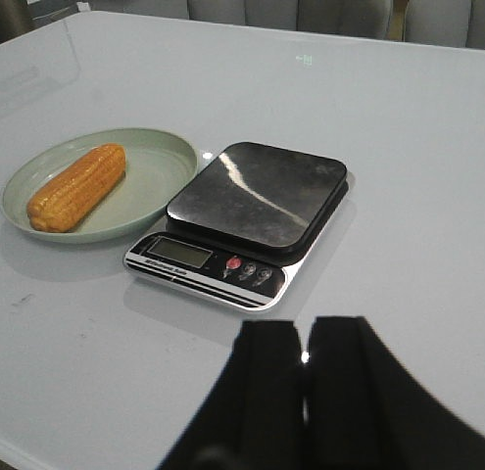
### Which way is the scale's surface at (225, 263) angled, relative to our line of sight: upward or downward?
up

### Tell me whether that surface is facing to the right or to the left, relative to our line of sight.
left

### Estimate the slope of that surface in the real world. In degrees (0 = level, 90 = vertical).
6°

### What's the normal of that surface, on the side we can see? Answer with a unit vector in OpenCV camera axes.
x=-0.17, y=-0.68, z=-0.71

